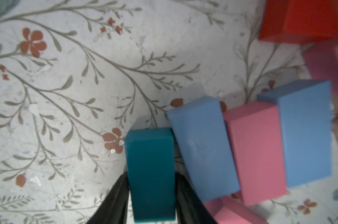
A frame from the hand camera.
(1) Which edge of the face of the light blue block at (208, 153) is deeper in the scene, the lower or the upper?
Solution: Lower.
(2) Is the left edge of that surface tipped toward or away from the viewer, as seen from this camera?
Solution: Toward.
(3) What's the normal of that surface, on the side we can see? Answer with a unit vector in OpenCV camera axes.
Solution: x=0.13, y=0.26, z=-0.96
